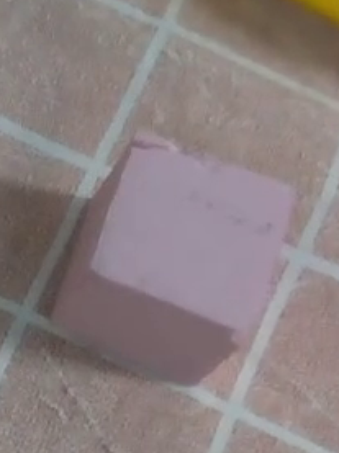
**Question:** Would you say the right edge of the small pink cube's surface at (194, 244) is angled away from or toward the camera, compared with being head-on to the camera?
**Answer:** away

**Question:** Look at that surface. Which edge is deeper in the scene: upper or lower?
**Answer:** upper

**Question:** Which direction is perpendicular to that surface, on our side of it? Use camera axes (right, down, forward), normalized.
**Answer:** x=0.32, y=-0.41, z=-0.86

